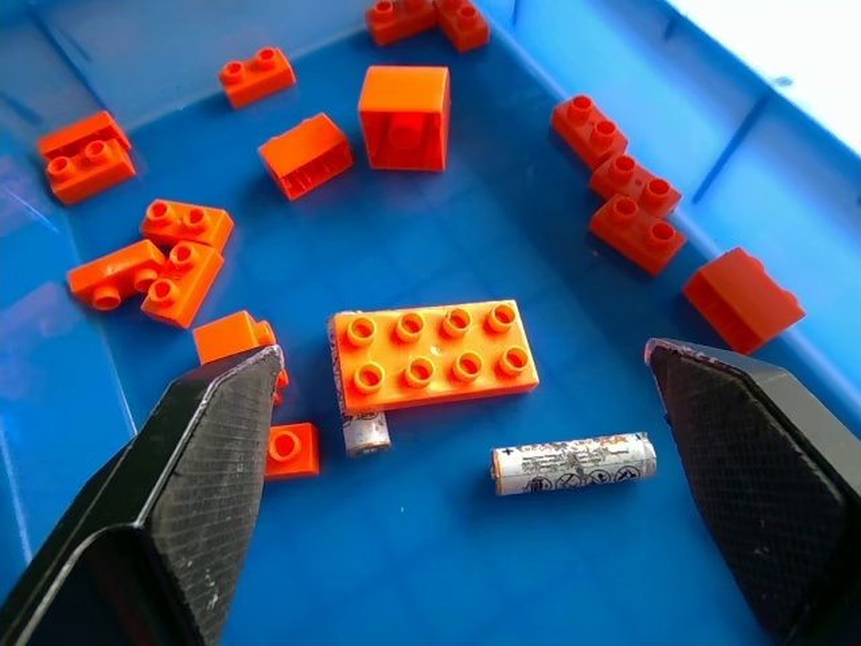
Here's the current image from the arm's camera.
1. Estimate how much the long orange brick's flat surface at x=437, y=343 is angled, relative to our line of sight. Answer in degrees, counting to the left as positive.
-12
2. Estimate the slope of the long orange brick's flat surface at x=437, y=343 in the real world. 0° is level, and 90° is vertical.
12 degrees
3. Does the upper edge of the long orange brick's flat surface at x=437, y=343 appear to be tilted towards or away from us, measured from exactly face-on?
Away from us
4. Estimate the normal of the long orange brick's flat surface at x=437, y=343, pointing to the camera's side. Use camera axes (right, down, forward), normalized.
[0.18, -0.38, -0.91]
